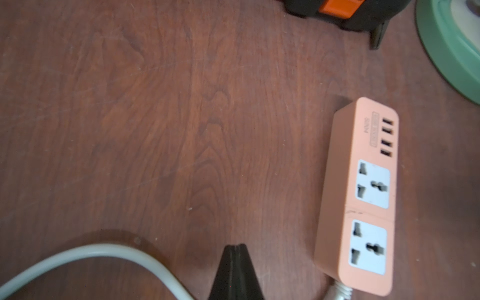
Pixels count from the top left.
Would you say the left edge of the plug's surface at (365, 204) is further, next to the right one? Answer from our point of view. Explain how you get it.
Normal (right, down, forward): (0.18, -0.20, -0.96)
Result: No
